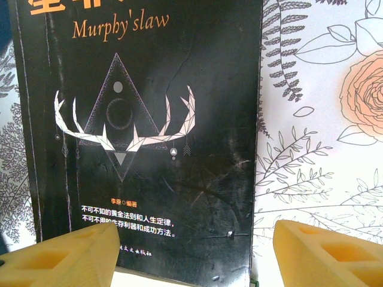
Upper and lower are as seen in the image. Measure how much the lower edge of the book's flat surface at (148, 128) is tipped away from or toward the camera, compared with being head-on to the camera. away by 6 degrees
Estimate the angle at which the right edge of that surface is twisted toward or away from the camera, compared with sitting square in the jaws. toward by 17 degrees
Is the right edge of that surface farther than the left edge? no
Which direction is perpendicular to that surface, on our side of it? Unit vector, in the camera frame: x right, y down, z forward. (-0.29, 0.14, -0.94)
